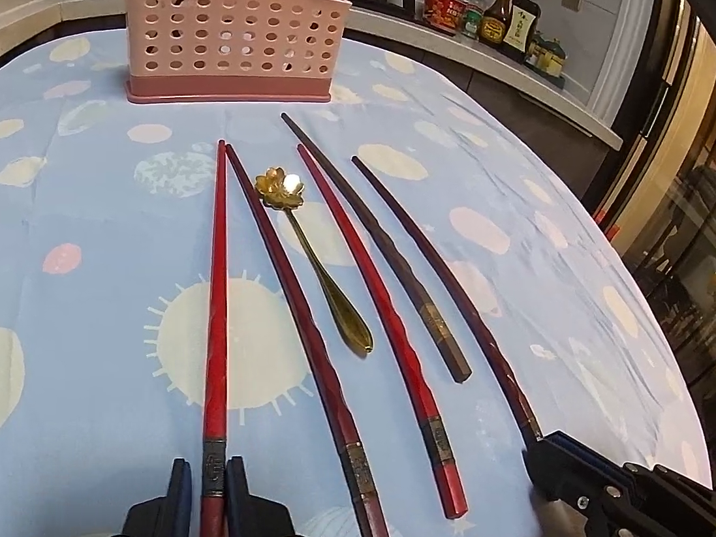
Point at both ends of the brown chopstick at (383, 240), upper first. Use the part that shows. (282, 113) and (464, 380)
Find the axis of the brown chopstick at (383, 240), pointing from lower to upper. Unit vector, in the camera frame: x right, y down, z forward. [-0.42, -0.71, 0.57]
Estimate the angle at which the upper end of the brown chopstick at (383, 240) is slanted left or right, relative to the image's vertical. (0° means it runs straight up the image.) left by 34 degrees
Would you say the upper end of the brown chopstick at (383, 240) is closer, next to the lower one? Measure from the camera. no
